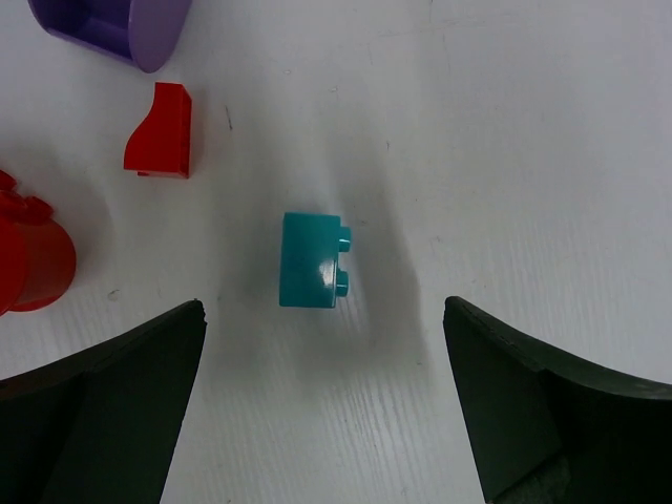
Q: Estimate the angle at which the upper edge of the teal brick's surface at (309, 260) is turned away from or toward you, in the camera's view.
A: Toward me by 2°
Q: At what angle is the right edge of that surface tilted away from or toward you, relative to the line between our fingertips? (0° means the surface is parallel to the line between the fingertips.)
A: Away from me by 8°
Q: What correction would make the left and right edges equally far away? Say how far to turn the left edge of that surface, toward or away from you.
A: Turn it away from me by 4°
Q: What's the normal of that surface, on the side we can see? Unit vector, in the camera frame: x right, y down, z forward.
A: [0.14, 0.01, -0.99]
